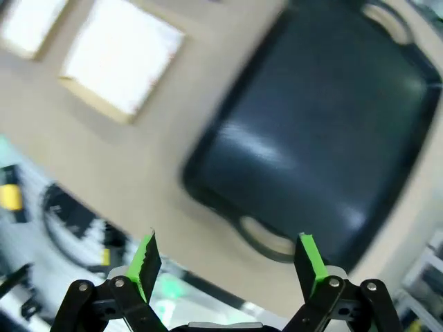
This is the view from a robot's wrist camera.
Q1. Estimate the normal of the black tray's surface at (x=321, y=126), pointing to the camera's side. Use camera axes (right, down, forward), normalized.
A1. [0.00, 0.12, -0.99]

